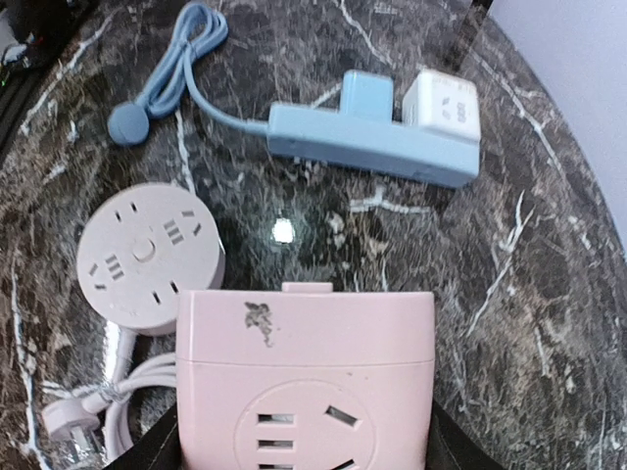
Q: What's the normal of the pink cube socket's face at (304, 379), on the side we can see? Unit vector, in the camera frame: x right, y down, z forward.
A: (0.11, -0.19, -0.98)
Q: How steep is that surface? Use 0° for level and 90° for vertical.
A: 14 degrees
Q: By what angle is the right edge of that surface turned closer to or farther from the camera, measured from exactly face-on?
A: farther by 5 degrees
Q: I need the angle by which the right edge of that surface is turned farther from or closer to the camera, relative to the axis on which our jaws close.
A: farther by 5 degrees
